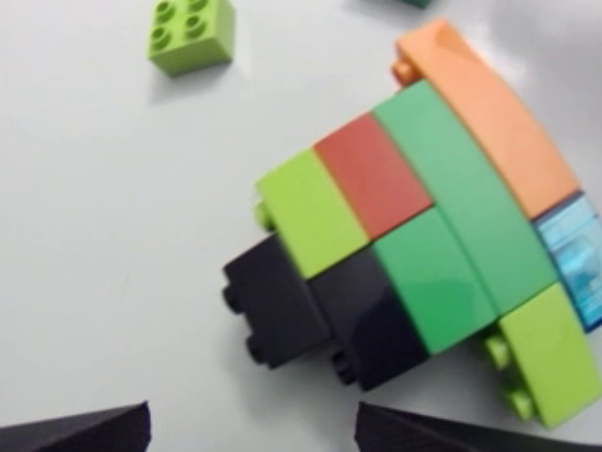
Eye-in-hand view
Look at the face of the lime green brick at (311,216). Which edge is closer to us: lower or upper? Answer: lower
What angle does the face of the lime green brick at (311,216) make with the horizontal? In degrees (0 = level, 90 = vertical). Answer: 1 deg
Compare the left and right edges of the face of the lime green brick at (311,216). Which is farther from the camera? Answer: left
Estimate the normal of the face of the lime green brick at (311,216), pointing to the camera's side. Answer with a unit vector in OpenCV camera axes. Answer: x=-0.25, y=-0.23, z=-0.94
